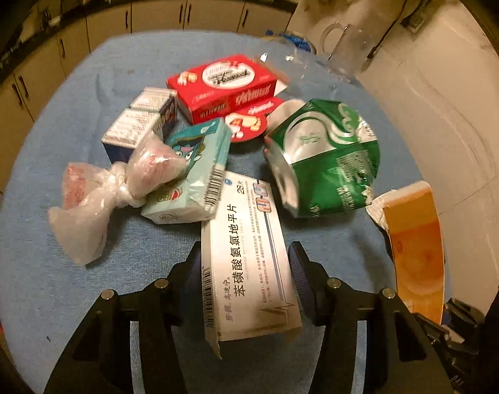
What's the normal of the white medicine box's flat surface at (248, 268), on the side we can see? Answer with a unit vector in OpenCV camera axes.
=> [0.40, -0.58, -0.71]
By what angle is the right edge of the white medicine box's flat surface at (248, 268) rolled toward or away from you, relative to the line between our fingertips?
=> 22° away from me
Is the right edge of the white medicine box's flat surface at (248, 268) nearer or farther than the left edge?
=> Farther
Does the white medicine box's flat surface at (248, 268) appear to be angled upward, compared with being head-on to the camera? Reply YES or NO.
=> YES
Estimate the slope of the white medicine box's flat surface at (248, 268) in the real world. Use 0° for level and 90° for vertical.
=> 14°
